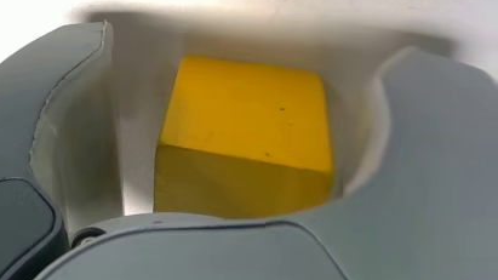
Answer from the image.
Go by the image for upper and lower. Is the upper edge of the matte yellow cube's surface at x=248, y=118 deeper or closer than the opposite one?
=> deeper
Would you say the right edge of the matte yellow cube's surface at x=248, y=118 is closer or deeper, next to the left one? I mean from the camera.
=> deeper
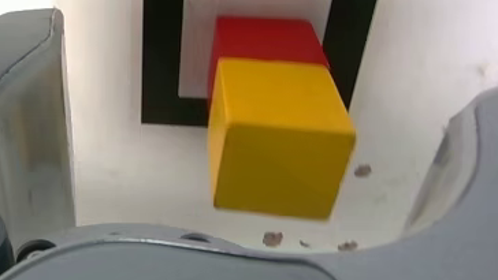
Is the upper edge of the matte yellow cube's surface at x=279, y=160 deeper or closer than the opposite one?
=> closer
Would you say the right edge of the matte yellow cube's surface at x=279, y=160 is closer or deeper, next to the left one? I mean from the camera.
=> deeper
